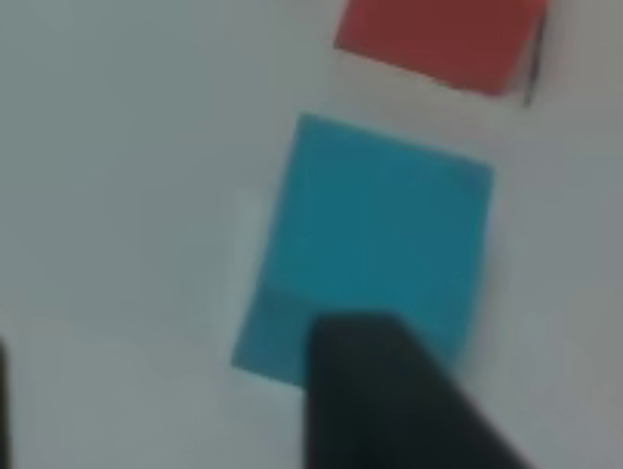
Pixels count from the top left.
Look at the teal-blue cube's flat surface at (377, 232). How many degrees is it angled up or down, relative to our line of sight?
Up by 28°.

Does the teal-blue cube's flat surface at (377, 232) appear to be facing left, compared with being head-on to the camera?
No.

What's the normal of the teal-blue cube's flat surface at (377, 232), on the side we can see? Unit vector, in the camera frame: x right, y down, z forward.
[0.20, -0.45, -0.87]

